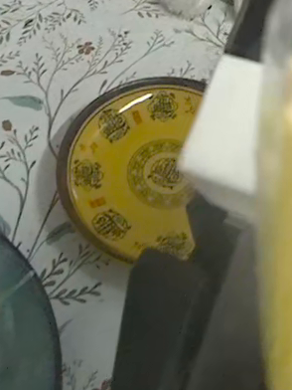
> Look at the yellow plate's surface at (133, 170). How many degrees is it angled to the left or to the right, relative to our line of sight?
8 degrees right
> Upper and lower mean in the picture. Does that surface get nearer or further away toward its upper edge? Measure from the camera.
further away
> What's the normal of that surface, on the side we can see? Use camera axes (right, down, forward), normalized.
[0.11, -0.58, -0.81]
